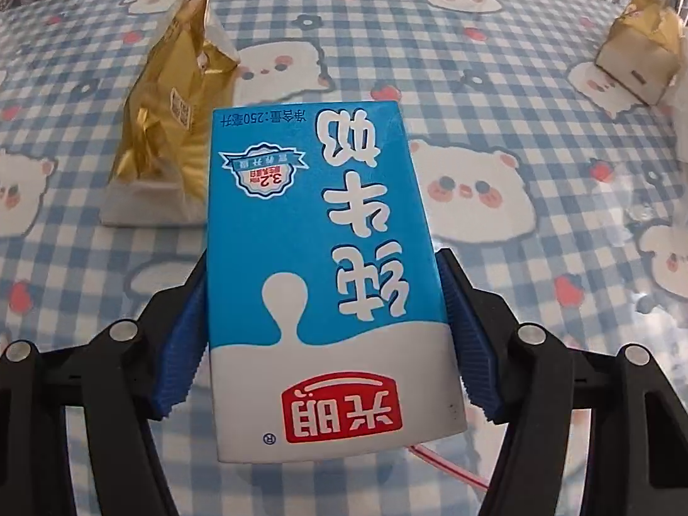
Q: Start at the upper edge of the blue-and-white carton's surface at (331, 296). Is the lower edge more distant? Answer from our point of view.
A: no
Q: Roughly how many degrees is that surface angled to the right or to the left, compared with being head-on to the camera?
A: 2° right
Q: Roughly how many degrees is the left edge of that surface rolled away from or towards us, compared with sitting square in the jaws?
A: 2° towards
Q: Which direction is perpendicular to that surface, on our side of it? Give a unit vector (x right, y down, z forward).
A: x=0.07, y=-0.31, z=-0.95
